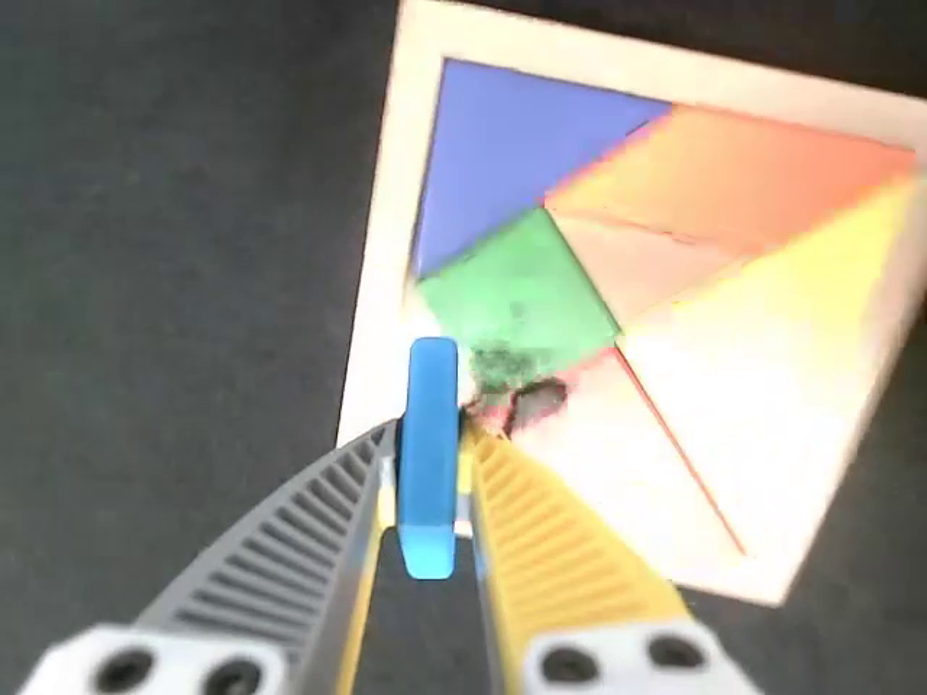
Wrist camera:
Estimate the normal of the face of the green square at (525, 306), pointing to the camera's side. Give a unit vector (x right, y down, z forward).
x=-0.11, y=0.35, z=-0.93
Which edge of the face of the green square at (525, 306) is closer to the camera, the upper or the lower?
upper
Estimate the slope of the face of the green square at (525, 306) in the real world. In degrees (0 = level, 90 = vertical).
1°
